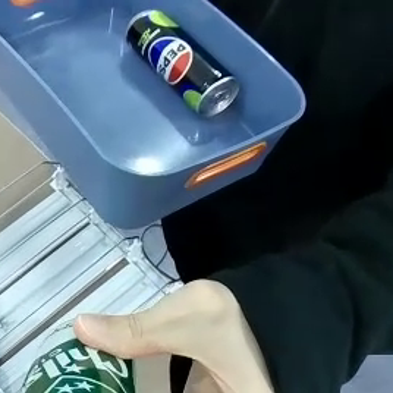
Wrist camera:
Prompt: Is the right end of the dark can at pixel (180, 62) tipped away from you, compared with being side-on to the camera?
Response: No.

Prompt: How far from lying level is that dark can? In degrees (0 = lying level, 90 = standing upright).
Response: 2 degrees.

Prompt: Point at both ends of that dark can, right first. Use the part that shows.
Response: (226, 107) and (133, 19)

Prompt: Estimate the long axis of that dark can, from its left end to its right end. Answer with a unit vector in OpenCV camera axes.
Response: (0.60, 0.74, -0.29)

